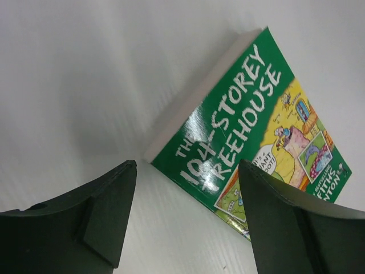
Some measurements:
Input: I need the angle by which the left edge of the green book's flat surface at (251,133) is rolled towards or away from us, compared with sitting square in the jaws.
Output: Towards by 27°
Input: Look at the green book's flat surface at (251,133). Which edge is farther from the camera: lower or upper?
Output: Lower
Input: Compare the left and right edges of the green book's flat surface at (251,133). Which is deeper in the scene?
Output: Right
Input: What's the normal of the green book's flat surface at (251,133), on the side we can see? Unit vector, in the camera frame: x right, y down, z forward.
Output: (0.42, 0.16, -0.89)
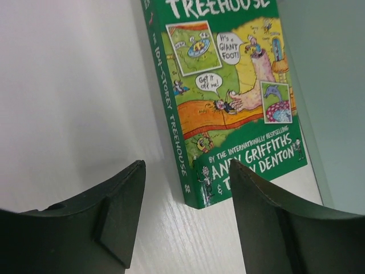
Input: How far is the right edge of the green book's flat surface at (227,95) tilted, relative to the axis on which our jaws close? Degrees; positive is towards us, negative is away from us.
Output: -28
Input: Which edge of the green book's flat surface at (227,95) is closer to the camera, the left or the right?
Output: Left
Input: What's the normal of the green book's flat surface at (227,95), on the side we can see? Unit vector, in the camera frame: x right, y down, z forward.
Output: (0.44, -0.07, -0.89)
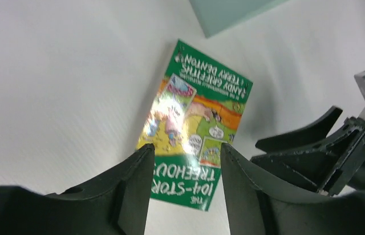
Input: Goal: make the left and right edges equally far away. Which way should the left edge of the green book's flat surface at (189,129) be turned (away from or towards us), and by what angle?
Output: Turn it away from us by 25°
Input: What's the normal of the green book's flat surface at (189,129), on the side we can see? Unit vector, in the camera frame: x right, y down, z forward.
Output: (0.39, 0.04, -0.92)
